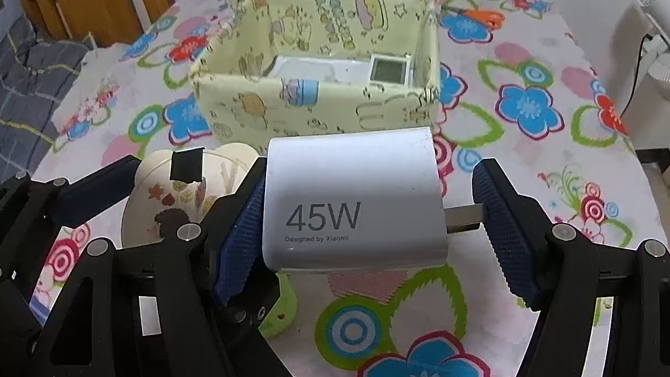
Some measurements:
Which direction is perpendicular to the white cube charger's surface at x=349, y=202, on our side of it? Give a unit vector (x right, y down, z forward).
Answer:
(-0.16, -0.31, -0.94)
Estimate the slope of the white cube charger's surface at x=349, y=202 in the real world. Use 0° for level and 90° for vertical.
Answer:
14 deg
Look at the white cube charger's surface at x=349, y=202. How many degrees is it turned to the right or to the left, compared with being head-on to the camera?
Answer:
Left by 7 deg
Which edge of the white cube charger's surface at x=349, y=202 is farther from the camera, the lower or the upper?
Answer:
Upper
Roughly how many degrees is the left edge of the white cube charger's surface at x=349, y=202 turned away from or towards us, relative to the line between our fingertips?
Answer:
Away by 3 deg
